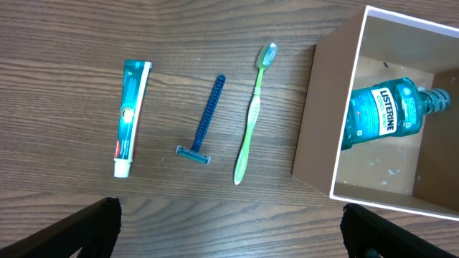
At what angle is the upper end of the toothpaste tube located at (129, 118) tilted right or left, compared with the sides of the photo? right by 9 degrees
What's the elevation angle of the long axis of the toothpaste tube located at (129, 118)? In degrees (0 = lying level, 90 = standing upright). 6 degrees
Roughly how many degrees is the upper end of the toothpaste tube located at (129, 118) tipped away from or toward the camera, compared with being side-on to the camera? away by 6 degrees
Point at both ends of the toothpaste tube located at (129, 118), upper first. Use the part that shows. (138, 59) and (120, 177)
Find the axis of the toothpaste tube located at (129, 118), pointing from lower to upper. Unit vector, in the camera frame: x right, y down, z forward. (0.10, -0.99, 0.11)
